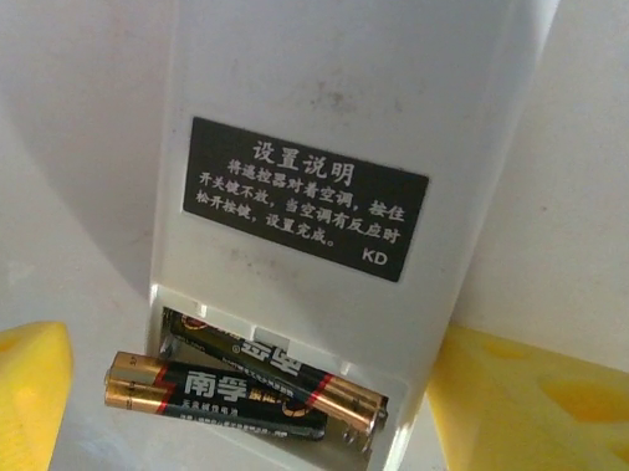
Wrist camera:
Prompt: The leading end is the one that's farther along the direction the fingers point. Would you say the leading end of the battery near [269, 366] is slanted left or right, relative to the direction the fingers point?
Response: Left

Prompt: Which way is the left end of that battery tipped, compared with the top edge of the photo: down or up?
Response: Up

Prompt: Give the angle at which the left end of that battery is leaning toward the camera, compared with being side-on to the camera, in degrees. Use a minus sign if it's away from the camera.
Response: -10

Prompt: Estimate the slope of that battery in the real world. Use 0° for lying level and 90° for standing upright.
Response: 2°

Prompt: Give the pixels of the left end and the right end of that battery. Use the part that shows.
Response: [162, 316] and [385, 420]

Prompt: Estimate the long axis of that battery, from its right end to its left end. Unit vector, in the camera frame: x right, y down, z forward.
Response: (-0.93, -0.33, 0.18)

